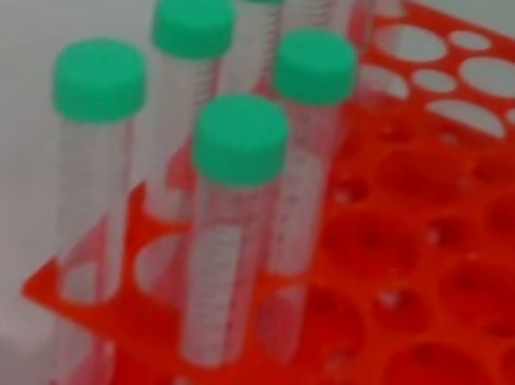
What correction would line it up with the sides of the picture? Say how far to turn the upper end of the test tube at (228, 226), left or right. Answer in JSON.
{"turn": "left", "degrees": 9}

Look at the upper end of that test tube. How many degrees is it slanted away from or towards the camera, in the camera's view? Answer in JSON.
{"direction": "towards", "degrees": 41}

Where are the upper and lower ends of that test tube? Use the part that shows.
(248, 94) and (207, 367)

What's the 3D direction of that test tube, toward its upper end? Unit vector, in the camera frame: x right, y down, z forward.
[0.11, -0.77, -0.63]

